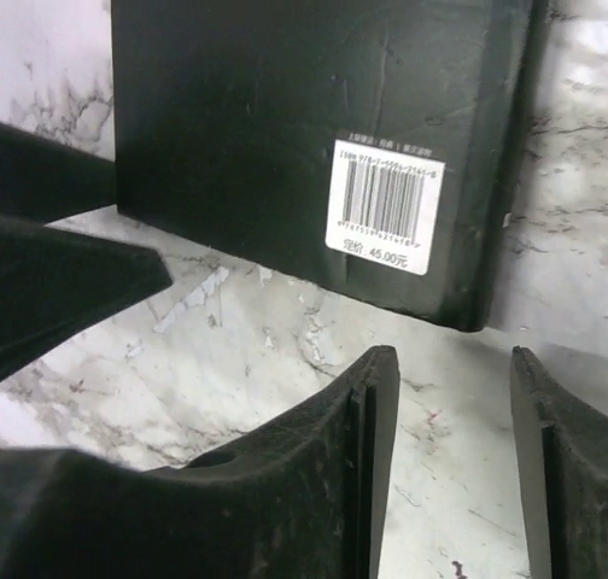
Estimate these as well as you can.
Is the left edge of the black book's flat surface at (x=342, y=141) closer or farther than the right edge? Farther.
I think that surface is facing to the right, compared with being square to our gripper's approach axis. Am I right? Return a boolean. False
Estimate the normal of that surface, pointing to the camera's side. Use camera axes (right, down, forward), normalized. x=-0.66, y=0.19, z=-0.73
